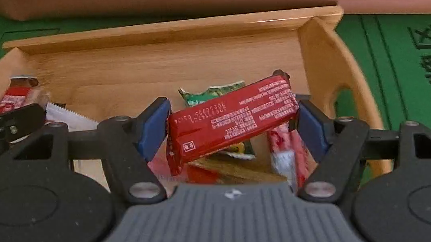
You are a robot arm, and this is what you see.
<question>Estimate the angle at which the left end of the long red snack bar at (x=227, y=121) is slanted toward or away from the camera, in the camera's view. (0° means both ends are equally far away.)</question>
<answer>8 degrees toward</answer>
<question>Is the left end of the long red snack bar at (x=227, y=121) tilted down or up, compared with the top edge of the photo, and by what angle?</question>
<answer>21 degrees down</answer>
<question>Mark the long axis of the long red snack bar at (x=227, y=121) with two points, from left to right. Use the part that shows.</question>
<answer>(x=159, y=146) and (x=295, y=93)</answer>
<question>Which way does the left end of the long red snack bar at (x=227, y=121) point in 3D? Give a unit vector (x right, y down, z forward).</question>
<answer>[-0.93, 0.36, -0.10]</answer>
